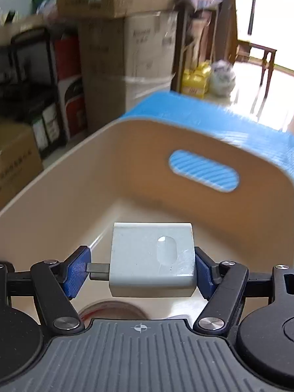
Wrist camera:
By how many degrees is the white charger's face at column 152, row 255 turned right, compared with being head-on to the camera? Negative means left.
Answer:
0
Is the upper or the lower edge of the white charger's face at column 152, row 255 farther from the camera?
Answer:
the upper edge
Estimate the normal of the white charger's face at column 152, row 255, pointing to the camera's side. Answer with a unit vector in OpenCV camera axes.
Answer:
(-0.01, -0.67, -0.74)
